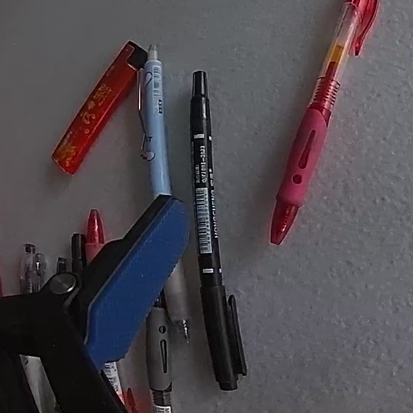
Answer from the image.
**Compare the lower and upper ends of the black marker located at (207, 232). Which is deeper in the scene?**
the upper end

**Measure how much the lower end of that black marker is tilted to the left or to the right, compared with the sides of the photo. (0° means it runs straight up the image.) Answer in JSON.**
{"direction": "right", "degrees": 6}

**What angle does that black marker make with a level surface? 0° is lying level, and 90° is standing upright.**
0°

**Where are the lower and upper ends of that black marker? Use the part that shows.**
(232, 390) and (199, 71)

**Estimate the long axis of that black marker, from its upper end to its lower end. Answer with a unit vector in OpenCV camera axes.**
[0.06, 0.98, -0.19]

